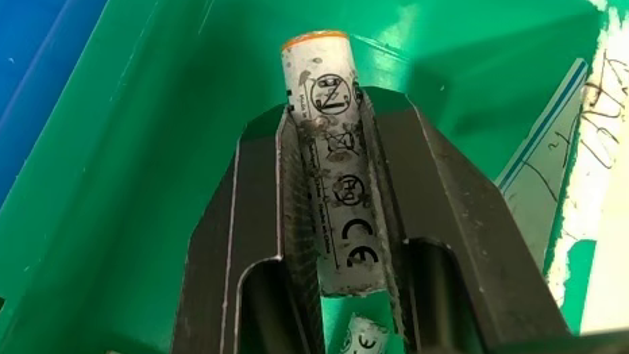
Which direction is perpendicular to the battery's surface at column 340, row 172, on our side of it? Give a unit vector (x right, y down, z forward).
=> [-0.03, -0.11, -0.99]
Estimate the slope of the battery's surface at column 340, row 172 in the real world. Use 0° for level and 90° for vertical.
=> 22 degrees
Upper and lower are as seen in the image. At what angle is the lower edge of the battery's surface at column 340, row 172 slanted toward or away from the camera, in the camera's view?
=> toward by 7 degrees
